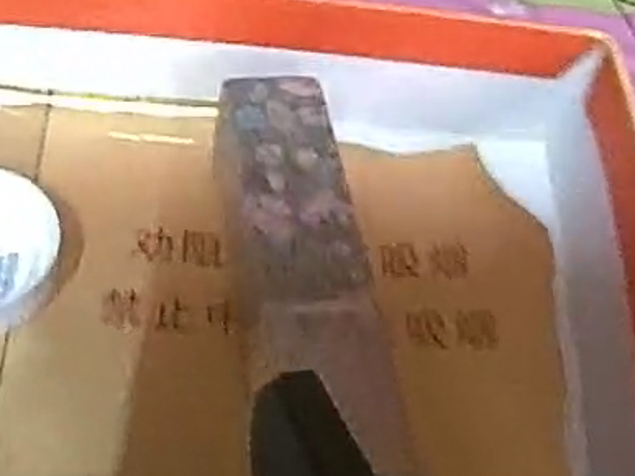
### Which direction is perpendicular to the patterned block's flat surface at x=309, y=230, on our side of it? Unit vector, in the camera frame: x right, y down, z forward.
[0.16, -0.59, -0.80]

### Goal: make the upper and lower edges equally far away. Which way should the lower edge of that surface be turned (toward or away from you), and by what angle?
turn it 37° away from me

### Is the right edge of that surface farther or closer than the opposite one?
farther

